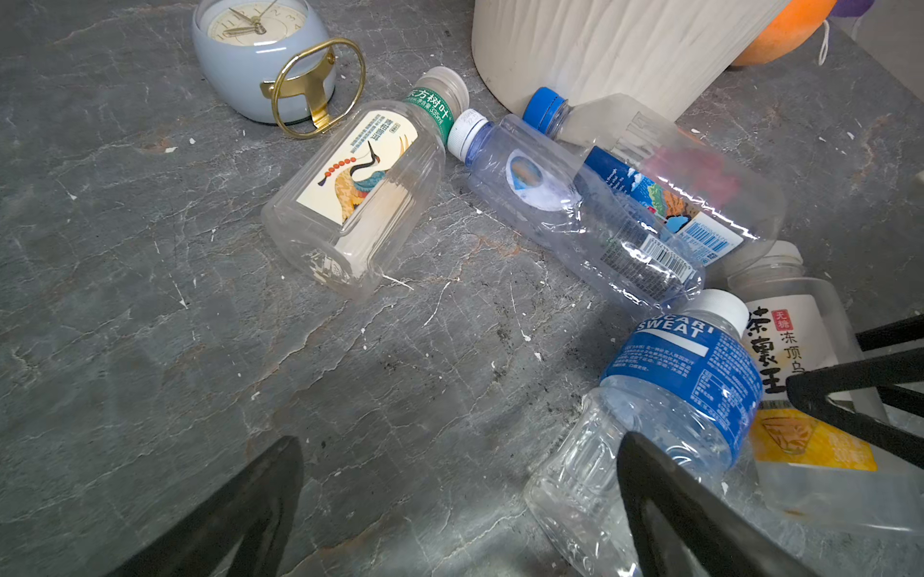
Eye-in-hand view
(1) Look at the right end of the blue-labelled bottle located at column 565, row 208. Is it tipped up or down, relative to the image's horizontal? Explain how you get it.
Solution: Ends: right column 687, row 304; left column 455, row 121
Result: down
